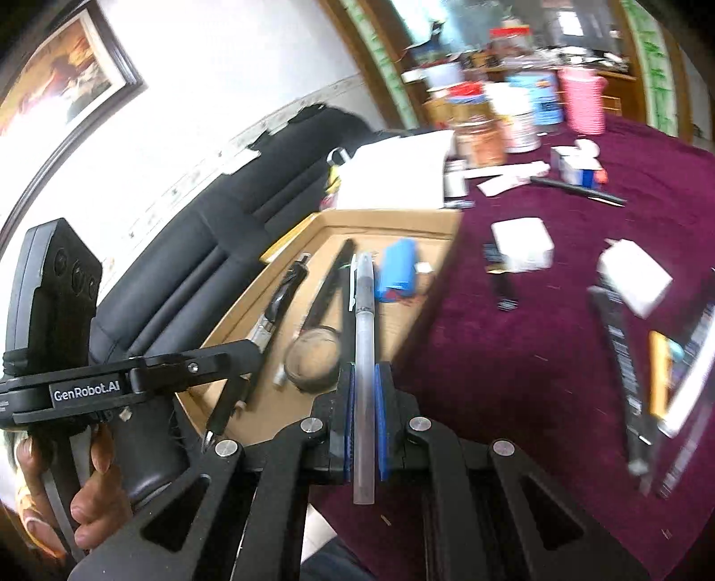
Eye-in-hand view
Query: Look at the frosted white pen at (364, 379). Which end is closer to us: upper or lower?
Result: The lower end.
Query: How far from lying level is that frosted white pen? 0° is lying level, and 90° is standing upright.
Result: 5°.
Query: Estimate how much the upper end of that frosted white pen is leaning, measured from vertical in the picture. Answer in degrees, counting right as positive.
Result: 0
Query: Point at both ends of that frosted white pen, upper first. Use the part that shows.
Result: (364, 252) and (364, 503)
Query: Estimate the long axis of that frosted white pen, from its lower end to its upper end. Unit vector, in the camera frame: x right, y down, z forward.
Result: (0.01, -0.77, 0.64)
